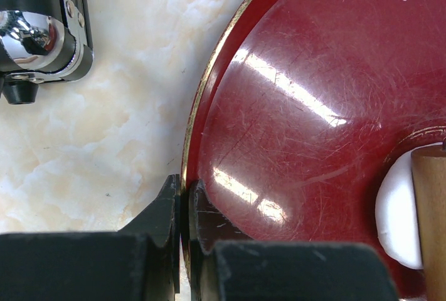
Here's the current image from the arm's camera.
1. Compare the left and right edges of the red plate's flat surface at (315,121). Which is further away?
Right
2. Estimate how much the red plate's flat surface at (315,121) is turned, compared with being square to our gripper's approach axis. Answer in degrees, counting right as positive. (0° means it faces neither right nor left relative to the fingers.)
5
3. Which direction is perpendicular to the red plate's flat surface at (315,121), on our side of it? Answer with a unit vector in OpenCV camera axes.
x=0.20, y=0.16, z=-0.97
